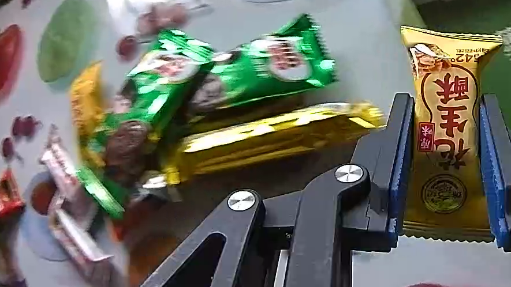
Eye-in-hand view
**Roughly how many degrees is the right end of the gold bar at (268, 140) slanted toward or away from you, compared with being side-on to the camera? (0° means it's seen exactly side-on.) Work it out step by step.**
Ends: right (380, 110); left (157, 163)
Axis, left to right (right, down, forward): [0.94, -0.25, -0.21]
Result: 11 deg toward.

